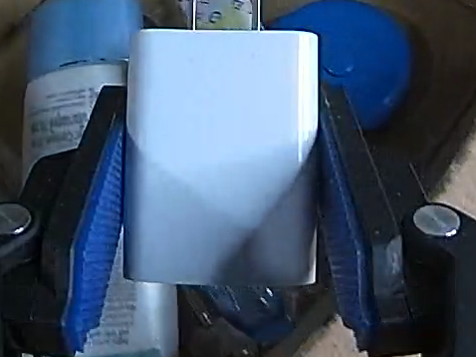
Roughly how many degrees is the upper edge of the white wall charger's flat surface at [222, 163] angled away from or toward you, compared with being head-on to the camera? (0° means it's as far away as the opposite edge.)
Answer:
4 degrees toward
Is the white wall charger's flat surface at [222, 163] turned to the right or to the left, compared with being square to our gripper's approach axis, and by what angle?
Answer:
4 degrees left
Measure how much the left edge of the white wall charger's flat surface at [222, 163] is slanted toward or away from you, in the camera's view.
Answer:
3 degrees away
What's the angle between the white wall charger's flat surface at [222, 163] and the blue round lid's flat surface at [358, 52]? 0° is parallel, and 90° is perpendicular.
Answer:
18 degrees
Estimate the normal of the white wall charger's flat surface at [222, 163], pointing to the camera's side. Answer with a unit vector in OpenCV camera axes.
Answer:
(-0.03, 0.09, -1.00)
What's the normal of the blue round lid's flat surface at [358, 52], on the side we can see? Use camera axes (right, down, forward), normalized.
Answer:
(-0.07, -0.22, -0.97)
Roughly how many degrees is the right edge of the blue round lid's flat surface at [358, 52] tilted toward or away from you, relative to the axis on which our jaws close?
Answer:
6 degrees toward
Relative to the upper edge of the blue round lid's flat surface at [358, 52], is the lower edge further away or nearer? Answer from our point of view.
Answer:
Nearer
